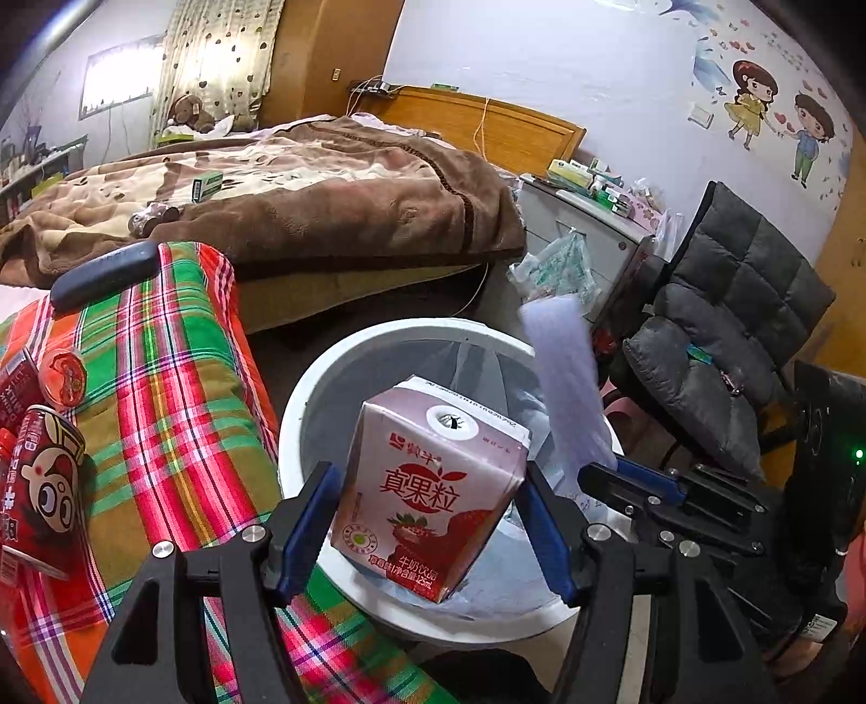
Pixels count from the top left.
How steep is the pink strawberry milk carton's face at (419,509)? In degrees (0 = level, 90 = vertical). 62°
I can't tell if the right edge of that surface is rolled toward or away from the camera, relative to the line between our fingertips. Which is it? toward
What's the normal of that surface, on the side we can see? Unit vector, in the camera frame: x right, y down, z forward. [-0.24, 0.06, -0.97]
